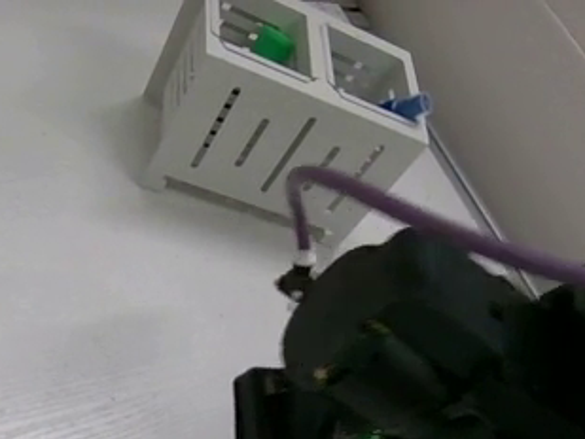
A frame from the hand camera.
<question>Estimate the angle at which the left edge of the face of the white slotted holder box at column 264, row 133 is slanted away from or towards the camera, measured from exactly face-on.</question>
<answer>5 deg towards the camera</answer>
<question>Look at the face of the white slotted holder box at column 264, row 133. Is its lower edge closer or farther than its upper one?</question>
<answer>Farther</answer>
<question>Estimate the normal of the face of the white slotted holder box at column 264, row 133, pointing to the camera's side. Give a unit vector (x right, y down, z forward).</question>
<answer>x=0.08, y=0.72, z=-0.69</answer>
